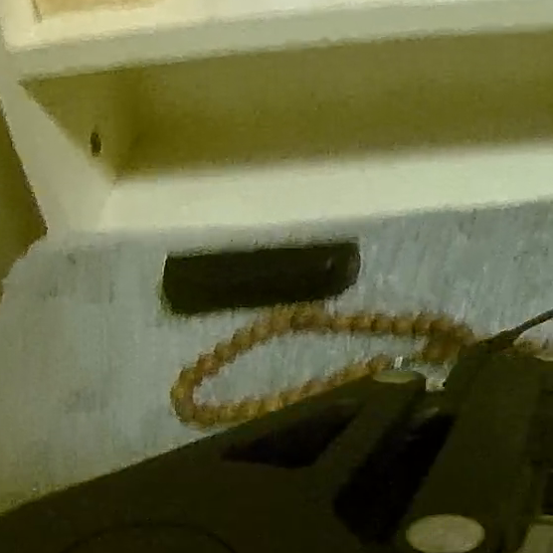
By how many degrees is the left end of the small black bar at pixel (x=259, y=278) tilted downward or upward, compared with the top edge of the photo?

5 deg downward.

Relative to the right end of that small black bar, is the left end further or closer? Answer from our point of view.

Further.

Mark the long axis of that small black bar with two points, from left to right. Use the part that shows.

(x=157, y=287) and (x=362, y=268)

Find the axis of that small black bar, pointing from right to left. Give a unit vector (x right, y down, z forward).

(-0.99, 0.11, 0.13)

